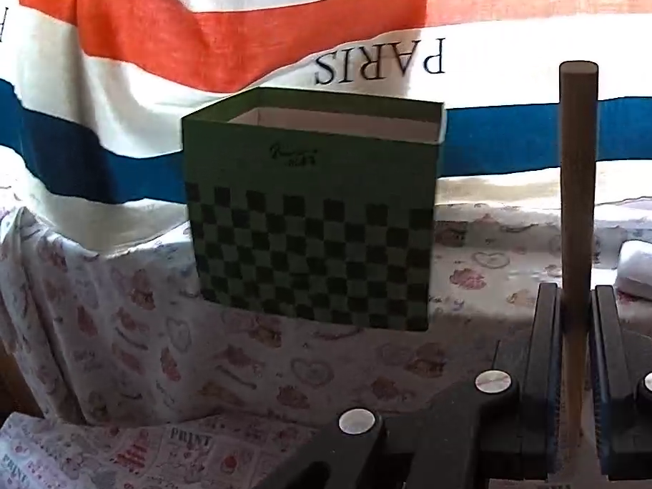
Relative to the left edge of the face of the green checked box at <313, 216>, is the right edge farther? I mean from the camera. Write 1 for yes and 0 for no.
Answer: 0
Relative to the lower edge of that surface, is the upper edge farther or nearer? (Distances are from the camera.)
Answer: nearer
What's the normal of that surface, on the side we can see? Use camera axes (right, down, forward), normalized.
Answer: x=-0.25, y=0.47, z=-0.84
